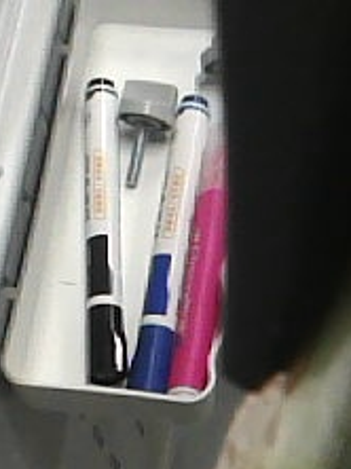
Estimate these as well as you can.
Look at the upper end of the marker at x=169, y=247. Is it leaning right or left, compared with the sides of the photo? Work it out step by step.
Ends: upper x=194, y=95; lower x=146, y=390
Result: Right
